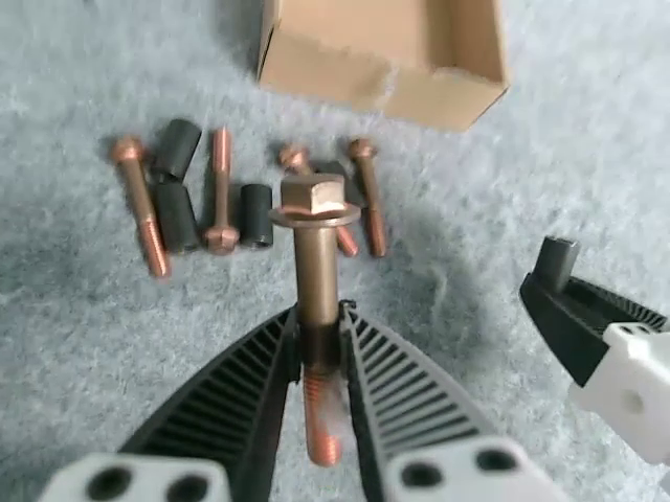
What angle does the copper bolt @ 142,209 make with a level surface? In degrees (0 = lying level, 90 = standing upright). 4°
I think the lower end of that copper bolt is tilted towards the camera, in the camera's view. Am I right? yes
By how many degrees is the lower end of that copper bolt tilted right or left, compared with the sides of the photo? right by 15°
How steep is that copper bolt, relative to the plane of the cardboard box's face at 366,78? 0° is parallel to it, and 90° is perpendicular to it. 67°
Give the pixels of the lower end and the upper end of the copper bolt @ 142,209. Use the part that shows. 160,278 and 123,136
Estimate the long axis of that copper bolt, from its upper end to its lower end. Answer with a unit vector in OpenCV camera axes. [0.30, 0.94, -0.15]
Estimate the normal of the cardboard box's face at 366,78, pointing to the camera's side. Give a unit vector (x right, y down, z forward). [-0.05, 0.94, -0.33]
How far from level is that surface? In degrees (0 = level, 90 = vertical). 88°
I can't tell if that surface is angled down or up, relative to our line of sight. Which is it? down
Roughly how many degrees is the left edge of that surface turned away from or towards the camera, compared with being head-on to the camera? away by 2°
